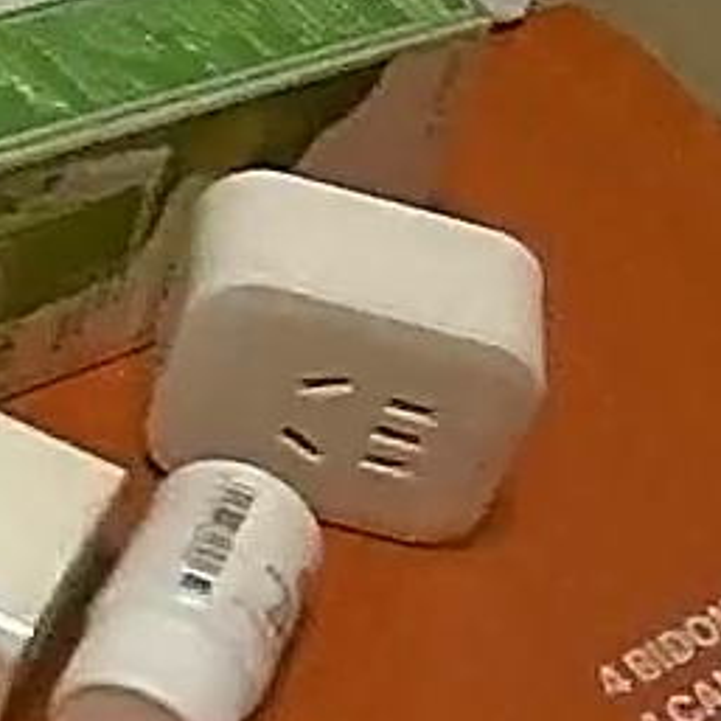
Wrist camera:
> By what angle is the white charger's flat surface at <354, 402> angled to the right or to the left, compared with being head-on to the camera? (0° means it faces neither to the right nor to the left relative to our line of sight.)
left by 1°
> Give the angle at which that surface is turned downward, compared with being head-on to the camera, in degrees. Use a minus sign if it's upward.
42
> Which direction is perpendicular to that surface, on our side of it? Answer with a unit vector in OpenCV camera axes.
[-0.01, 0.65, -0.76]
